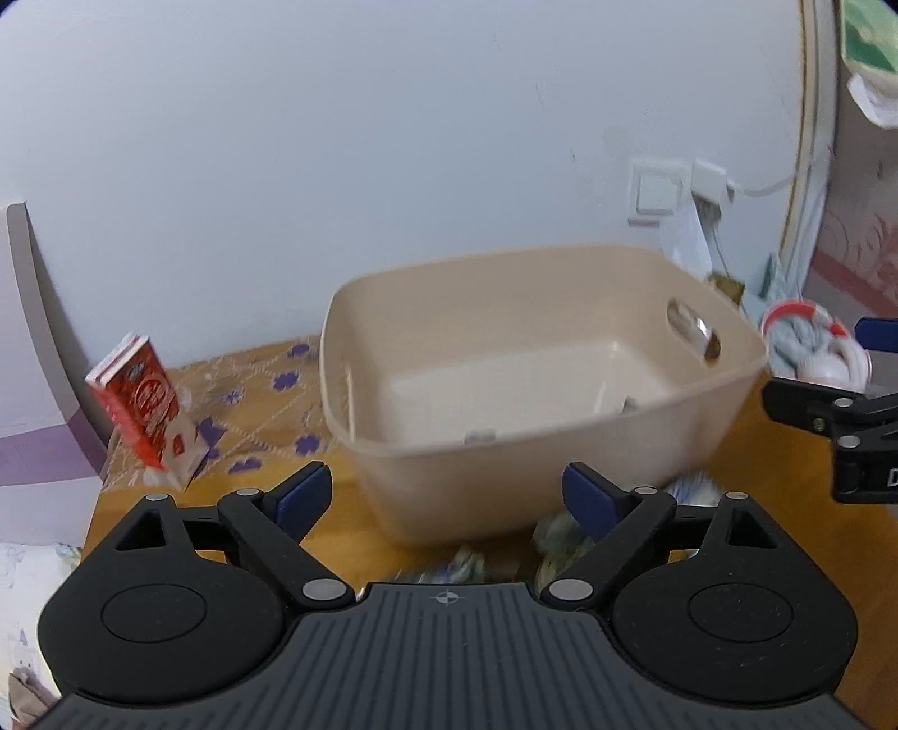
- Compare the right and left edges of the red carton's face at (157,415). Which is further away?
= right
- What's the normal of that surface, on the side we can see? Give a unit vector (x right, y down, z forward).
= [0.99, 0.04, -0.15]
